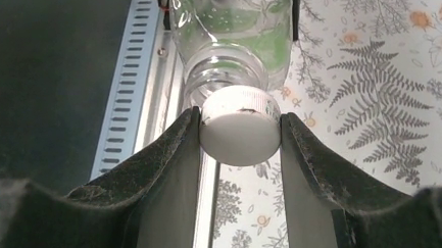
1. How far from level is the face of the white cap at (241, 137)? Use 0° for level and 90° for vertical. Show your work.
Normal (right, down, forward): x=-0.02, y=0.67, z=-0.74
Up: x=-0.17, y=-0.32, z=-0.93
Result: 61 degrees
